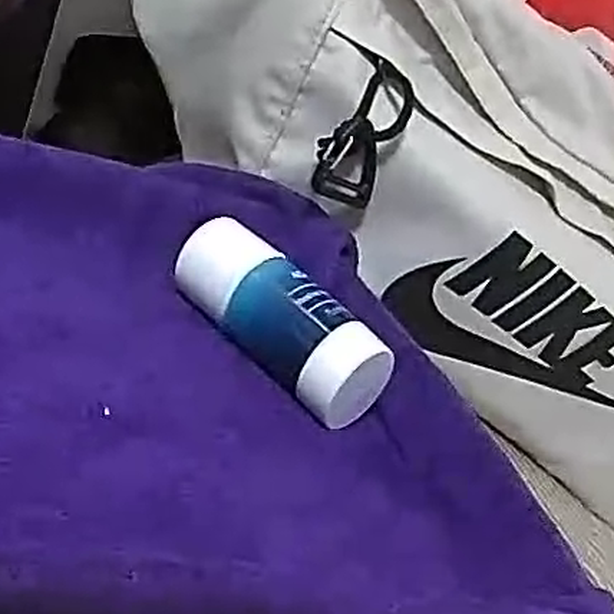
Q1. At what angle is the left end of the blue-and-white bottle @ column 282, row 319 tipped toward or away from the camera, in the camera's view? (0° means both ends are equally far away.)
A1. 25° away from the camera

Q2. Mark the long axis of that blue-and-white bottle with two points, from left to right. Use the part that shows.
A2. column 186, row 239 and column 373, row 406

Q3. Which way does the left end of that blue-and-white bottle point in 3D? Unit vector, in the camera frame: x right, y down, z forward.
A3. [-0.70, -0.59, 0.40]

